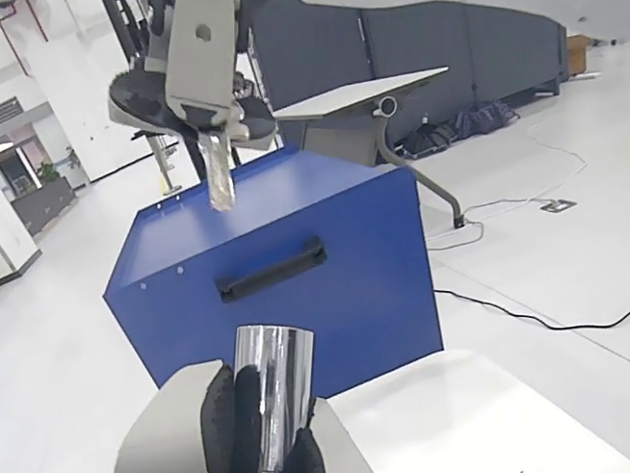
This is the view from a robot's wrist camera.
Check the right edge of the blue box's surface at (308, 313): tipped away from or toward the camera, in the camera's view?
away
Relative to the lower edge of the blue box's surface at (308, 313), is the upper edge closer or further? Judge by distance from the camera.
closer
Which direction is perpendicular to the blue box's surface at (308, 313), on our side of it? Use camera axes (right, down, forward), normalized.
x=0.23, y=0.14, z=-0.96
